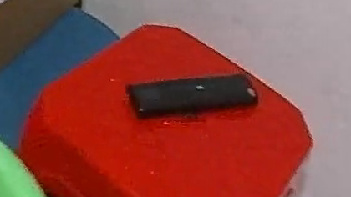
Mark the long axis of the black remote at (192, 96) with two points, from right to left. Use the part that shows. (256, 89) and (128, 104)
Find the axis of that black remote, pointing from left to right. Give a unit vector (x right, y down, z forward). [0.88, -0.11, 0.45]
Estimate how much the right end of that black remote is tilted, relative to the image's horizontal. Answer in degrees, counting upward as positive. 7
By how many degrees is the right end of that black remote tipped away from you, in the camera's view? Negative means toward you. 30
